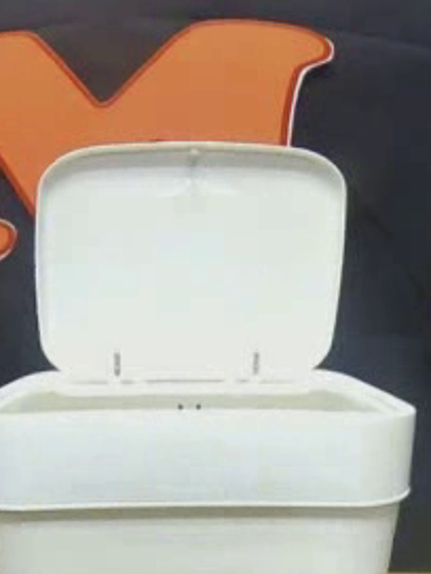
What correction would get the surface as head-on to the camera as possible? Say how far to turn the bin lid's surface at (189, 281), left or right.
turn it left by 2 degrees
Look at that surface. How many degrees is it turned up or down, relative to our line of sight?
up by 1 degree
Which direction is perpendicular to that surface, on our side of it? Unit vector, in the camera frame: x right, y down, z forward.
x=0.06, y=0.00, z=-1.00
